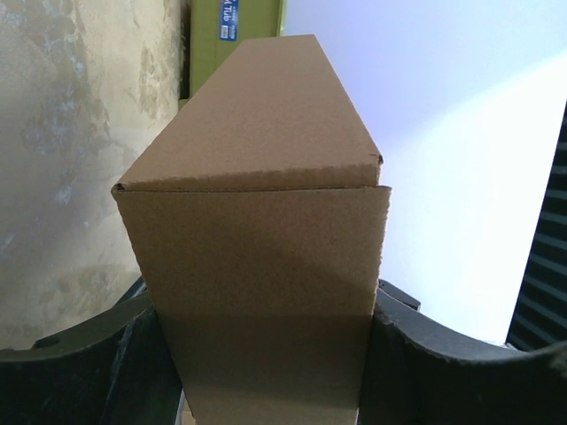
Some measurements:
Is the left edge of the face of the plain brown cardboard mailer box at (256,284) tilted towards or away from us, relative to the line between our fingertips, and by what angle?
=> Away from us by 3°
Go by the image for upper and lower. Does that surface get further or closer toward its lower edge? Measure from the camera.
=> Further
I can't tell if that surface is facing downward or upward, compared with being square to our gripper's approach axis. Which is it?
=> Upward
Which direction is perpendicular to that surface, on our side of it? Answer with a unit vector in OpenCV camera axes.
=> (-0.05, 0.54, -0.84)
